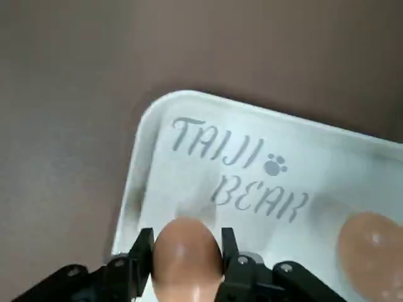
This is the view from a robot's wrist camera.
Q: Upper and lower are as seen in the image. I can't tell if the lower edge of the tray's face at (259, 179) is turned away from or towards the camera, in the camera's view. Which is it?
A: Away from the camera
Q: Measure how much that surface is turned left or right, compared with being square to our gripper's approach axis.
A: 3 deg left
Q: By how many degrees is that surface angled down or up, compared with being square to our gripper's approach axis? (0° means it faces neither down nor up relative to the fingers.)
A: 1 deg down
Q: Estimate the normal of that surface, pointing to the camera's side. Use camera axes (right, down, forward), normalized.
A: [-0.06, 0.13, -0.99]
